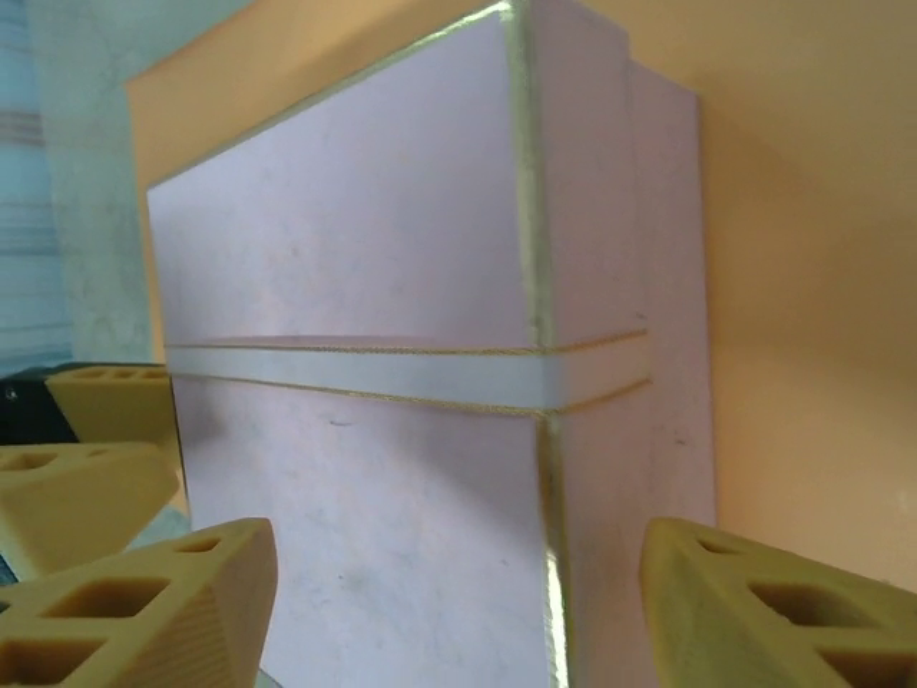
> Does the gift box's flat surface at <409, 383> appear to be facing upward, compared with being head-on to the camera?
no
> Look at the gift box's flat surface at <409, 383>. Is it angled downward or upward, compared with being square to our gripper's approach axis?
up
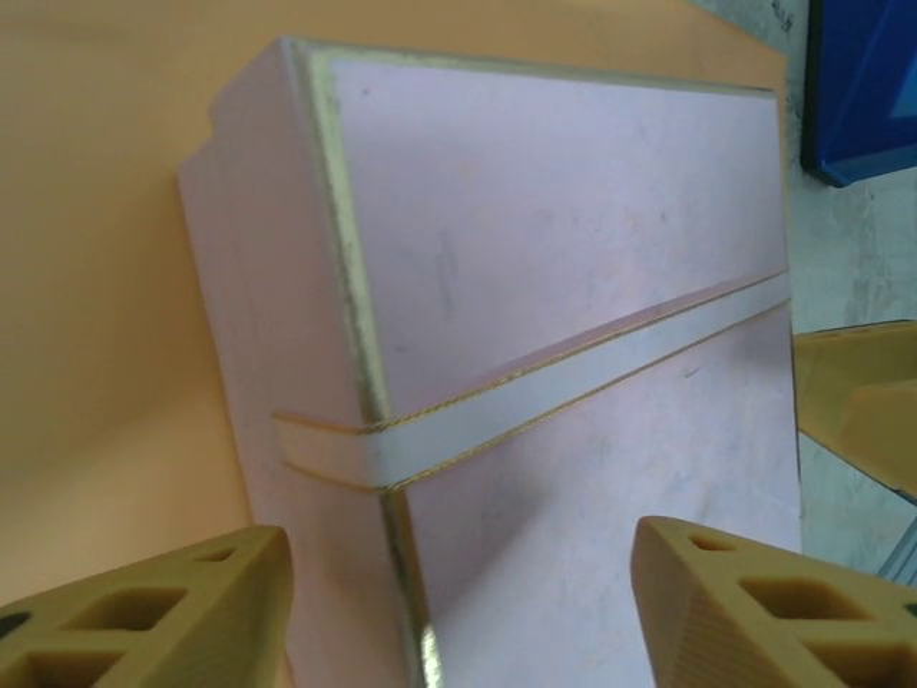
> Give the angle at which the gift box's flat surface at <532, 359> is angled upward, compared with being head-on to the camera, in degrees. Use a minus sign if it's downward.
-4
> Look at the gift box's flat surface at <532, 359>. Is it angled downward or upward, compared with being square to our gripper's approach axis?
up
